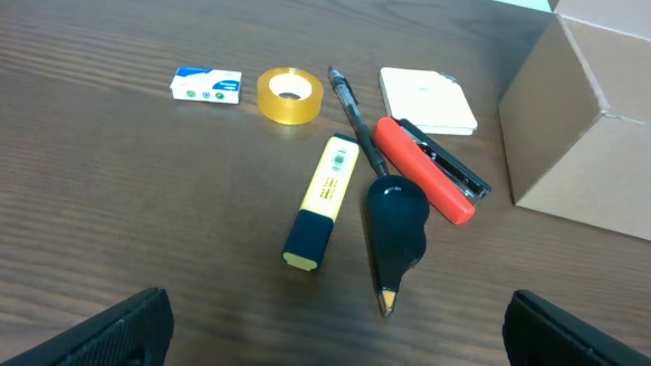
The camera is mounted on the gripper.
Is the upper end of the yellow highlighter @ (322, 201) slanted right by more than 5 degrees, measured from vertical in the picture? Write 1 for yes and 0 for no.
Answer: 1
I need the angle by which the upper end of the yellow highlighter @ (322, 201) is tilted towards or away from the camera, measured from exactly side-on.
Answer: 38 degrees away
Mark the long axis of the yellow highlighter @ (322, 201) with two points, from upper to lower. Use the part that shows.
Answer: (346, 135) and (298, 267)
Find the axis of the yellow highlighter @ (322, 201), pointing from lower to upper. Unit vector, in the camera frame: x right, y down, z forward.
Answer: [0.27, -0.73, 0.63]
